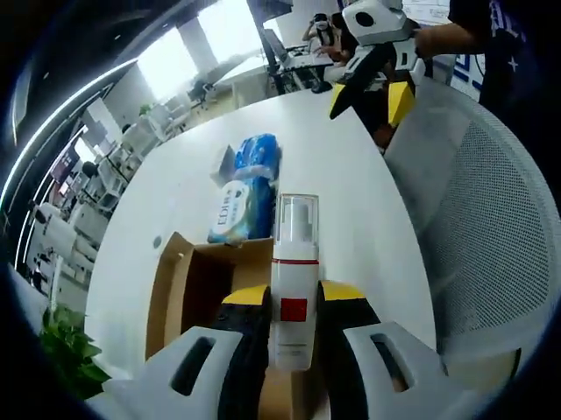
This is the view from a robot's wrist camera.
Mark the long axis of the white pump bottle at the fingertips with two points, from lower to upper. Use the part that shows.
x=290, y=370 and x=299, y=194
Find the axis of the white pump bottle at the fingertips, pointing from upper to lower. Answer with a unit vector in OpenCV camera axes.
x=-0.06, y=0.98, z=-0.19
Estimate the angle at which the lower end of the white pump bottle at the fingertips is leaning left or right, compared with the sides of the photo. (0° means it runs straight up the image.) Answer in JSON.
{"direction": "left", "degrees": 3}
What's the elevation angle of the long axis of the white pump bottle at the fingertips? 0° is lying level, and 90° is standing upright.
22°
